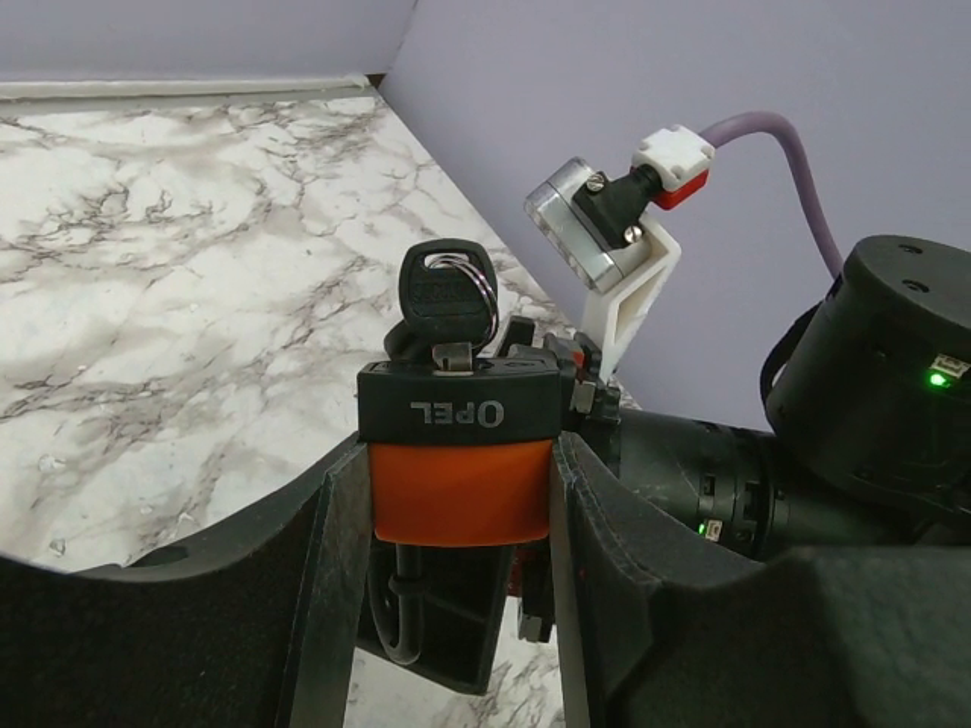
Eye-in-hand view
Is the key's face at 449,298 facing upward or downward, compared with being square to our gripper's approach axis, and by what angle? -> upward by 43°
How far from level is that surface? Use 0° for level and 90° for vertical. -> 50°
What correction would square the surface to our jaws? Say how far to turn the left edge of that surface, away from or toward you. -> turn it away from me by 3°
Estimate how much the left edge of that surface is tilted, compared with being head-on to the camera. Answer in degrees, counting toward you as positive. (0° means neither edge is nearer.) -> 0
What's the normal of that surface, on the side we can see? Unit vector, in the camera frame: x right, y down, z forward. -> x=0.06, y=0.12, z=-0.99
